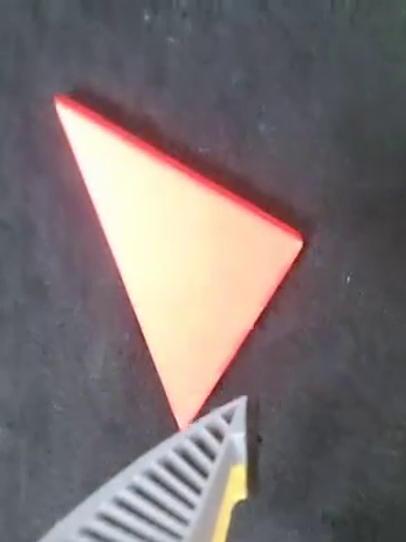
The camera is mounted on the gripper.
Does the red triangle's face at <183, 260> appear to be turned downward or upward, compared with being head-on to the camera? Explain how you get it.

Normal (right, down, forward): x=-0.13, y=0.39, z=-0.91
Result: Down.

